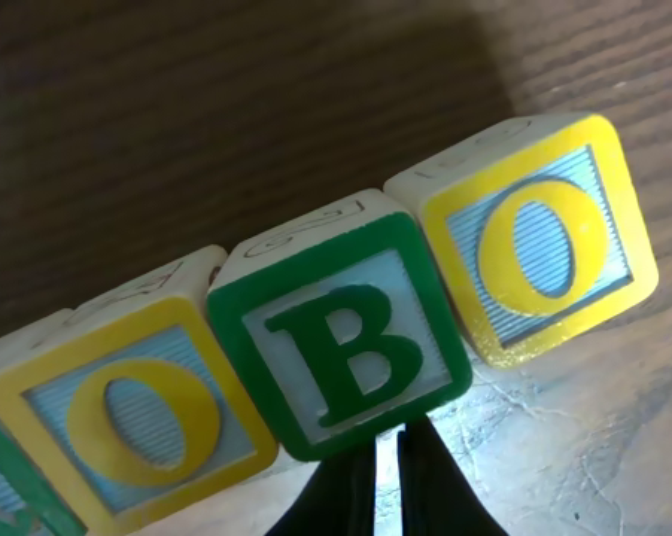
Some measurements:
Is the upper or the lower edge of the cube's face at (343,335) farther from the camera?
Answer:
the lower edge
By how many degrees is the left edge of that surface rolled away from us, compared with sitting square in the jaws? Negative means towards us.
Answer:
-8
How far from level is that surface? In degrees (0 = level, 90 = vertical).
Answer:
3°
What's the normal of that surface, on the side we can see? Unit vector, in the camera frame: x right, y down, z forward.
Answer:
[0.04, 0.21, -0.98]
